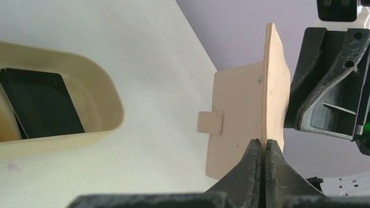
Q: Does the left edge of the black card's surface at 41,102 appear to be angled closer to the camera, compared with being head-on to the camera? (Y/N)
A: Y
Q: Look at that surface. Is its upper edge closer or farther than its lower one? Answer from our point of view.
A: farther
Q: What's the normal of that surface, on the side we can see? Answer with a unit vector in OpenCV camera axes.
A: x=0.74, y=-0.43, z=-0.52
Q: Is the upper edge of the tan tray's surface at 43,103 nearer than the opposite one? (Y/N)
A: N
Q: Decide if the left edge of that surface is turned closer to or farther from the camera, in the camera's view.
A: closer to the camera
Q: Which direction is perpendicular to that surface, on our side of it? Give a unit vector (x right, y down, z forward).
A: x=0.74, y=-0.42, z=-0.52
